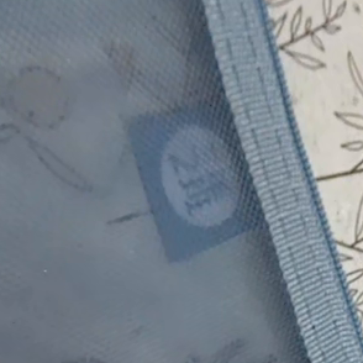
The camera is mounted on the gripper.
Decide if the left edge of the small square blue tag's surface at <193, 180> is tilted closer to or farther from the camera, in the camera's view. Closer to the camera.
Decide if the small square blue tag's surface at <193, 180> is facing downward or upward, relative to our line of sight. Upward.
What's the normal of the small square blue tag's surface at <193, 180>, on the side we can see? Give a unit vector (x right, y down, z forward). (0.48, -0.18, -0.86)
